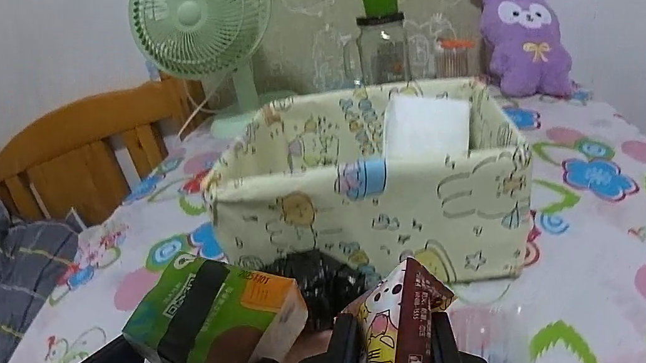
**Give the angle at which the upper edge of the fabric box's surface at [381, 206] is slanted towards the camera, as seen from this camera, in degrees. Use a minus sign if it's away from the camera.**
34

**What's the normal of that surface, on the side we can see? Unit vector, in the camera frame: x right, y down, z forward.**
[-0.11, 0.50, -0.86]

